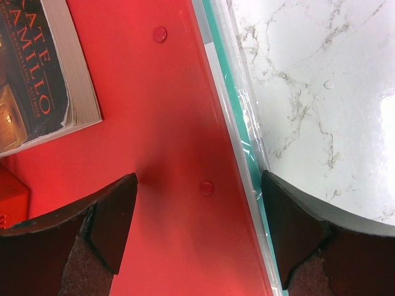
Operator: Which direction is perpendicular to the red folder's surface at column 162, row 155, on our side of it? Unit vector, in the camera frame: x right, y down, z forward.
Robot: x=-0.34, y=0.18, z=-0.92
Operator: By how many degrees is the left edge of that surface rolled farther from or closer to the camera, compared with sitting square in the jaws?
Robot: 19 degrees farther
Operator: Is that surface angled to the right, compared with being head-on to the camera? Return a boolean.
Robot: False
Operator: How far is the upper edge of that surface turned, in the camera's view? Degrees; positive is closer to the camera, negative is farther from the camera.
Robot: 13
